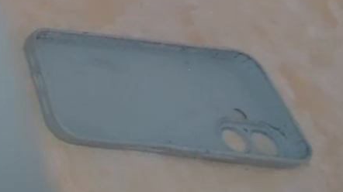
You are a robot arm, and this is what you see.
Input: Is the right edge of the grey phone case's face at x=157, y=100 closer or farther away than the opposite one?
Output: farther away
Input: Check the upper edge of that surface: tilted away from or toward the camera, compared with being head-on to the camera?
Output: away
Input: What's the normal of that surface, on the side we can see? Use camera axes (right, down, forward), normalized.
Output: x=0.63, y=-0.44, z=-0.64
